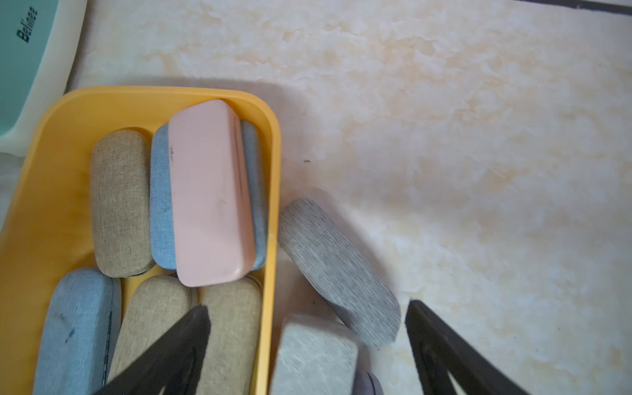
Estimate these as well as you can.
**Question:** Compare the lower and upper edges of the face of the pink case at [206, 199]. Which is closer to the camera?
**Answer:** Lower.

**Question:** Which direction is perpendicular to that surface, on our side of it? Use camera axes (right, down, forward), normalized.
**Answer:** [-0.06, -0.18, -0.98]

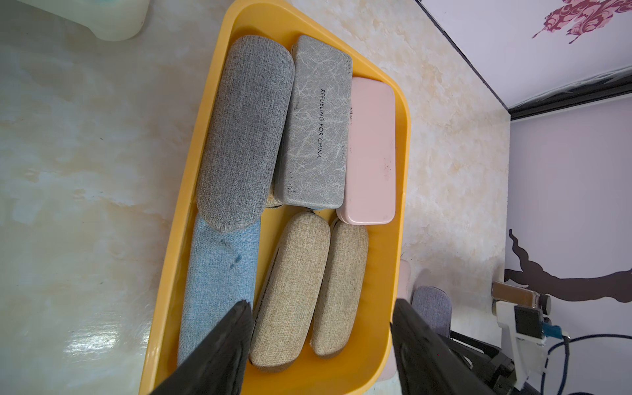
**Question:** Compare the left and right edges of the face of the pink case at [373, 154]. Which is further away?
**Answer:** Right.

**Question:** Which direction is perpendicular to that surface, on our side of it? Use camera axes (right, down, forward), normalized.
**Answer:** [0.41, 0.01, -0.91]

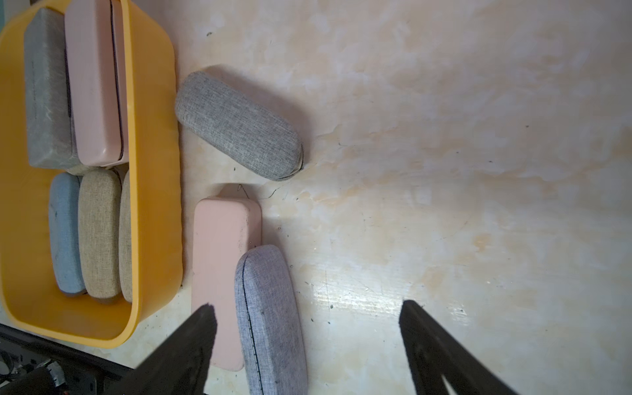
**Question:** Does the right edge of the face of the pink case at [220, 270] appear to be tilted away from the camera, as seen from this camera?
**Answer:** No.

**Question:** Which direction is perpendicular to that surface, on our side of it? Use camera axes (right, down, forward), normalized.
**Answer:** [-0.26, 0.02, -0.97]

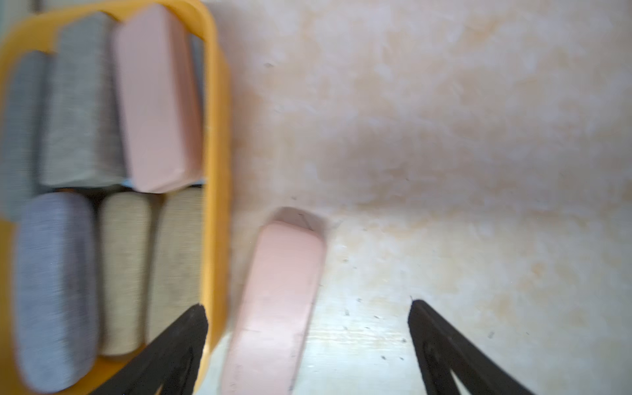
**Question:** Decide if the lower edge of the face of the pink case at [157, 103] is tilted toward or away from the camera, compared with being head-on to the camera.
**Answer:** Toward.

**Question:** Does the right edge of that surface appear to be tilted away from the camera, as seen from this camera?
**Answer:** No.

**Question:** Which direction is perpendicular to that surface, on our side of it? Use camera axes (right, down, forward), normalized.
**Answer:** [-0.17, -0.08, -0.98]

